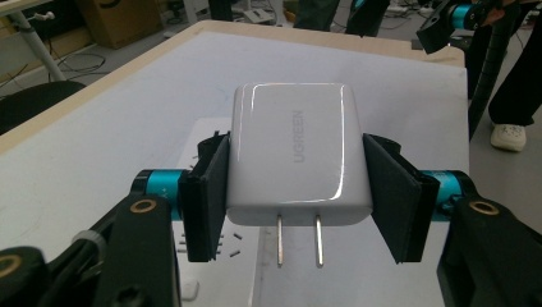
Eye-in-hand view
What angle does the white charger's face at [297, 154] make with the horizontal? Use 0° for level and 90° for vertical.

19 deg.

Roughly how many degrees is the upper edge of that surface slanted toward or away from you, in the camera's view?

Away by 28 deg.

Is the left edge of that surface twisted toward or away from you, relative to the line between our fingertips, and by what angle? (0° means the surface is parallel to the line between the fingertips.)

0 deg.

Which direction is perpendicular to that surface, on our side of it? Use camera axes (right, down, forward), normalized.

[-0.01, -0.47, -0.88]

